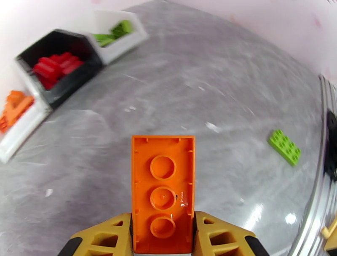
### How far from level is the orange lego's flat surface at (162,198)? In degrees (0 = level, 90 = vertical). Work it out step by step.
Normal (right, down, forward): [0.08, -0.27, -0.96]
Up: [0.05, -0.53, -0.84]
Result: 17°

